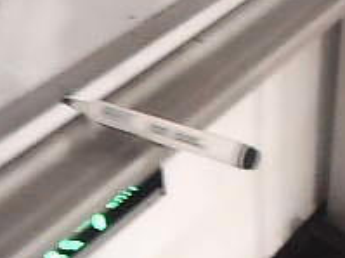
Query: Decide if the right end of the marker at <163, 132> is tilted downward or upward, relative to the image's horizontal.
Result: Downward.
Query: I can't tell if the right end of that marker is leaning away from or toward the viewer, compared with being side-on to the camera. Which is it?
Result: Toward the viewer.
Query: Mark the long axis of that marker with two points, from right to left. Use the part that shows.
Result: <258, 161> and <62, 101>
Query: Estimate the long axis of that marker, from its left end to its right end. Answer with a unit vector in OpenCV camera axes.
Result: (0.81, 0.23, -0.54)
